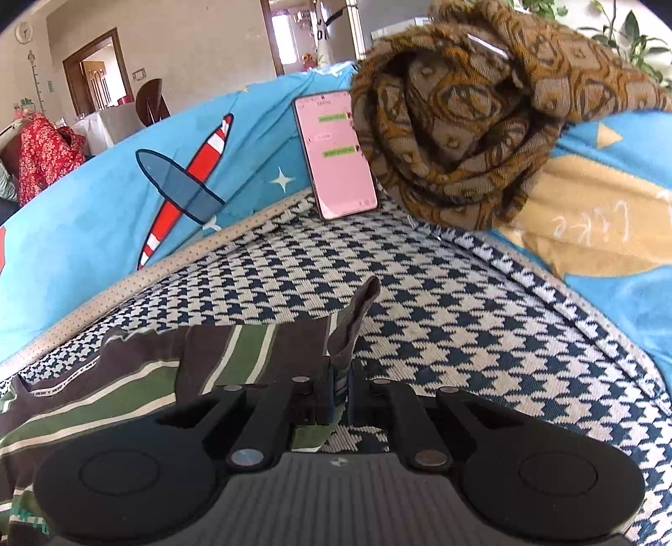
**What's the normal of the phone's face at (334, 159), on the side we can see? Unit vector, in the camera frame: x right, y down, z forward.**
[0.17, 0.19, -0.97]

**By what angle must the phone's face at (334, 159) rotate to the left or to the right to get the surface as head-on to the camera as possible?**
turn it 10 deg to the left

